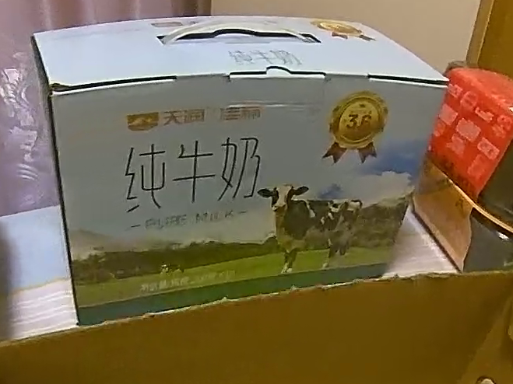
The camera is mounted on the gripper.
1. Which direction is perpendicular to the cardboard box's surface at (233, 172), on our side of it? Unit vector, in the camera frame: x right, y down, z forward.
x=0.37, y=0.54, z=-0.76
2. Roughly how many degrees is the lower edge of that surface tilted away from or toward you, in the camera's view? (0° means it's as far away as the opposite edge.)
33° away
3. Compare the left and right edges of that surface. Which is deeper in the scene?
right
